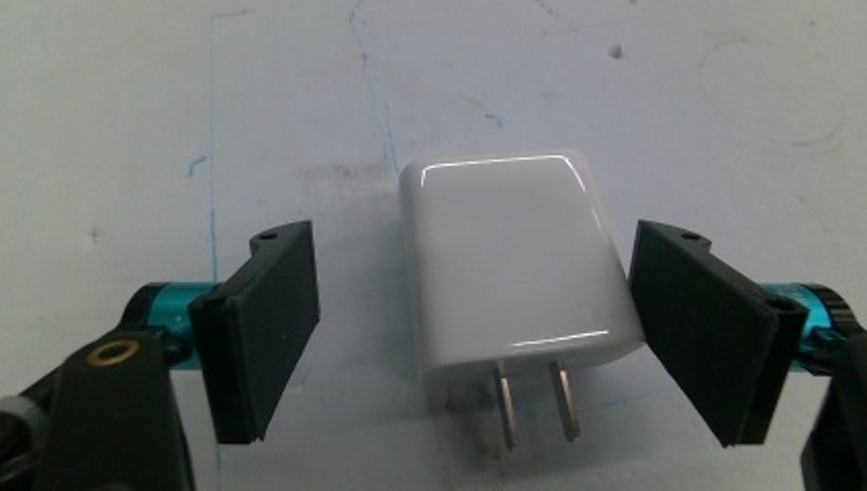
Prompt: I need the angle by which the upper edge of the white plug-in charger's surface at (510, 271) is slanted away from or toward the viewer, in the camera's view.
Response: 22 deg away from the viewer

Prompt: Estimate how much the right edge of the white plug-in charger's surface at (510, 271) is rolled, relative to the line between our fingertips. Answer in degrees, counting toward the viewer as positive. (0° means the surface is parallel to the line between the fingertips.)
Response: -2

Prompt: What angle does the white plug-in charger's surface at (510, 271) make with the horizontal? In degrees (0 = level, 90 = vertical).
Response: 1 deg

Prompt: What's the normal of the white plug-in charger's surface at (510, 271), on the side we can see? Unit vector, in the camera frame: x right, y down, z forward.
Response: x=0.04, y=-0.42, z=-0.91

